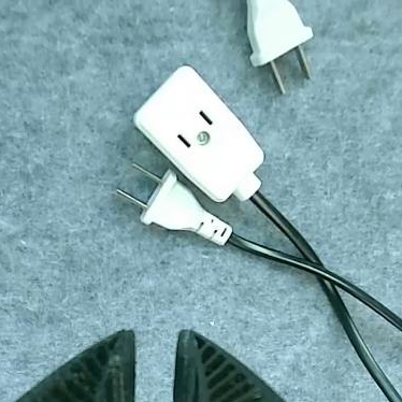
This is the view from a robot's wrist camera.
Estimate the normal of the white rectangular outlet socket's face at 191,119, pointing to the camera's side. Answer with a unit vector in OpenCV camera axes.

x=0.22, y=0.17, z=-0.96

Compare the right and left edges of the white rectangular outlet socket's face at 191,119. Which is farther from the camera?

The right edge.

